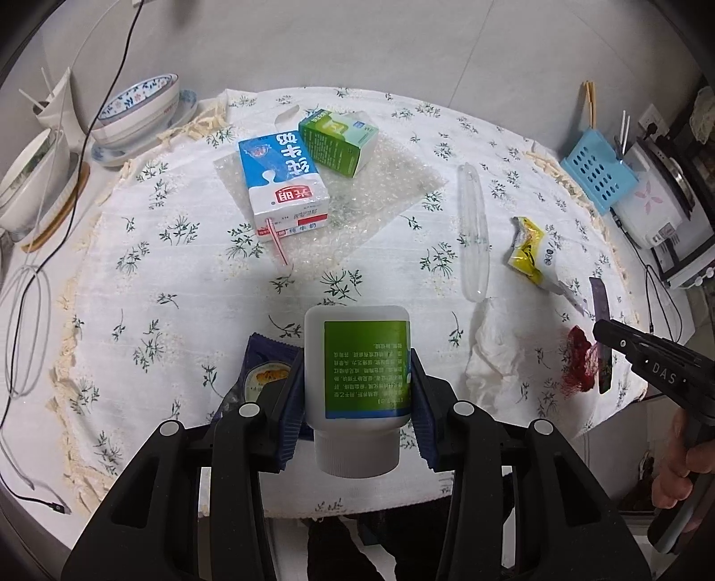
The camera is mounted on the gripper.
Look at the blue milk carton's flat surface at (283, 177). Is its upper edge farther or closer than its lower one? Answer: Farther.
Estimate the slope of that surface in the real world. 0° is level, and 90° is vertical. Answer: 1°.
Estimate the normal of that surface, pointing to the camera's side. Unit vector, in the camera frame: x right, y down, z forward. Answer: [0.17, -0.39, -0.91]
